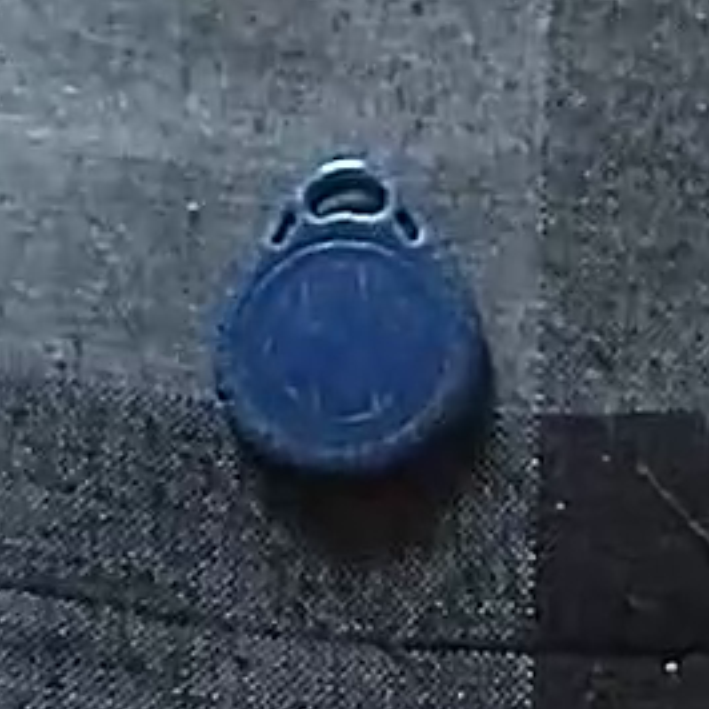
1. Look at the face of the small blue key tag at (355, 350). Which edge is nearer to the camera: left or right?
the right edge
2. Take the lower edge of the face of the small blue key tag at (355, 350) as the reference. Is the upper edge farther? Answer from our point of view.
yes
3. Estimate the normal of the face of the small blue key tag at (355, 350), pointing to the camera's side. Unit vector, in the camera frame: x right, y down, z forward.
x=-0.18, y=-0.24, z=-0.95
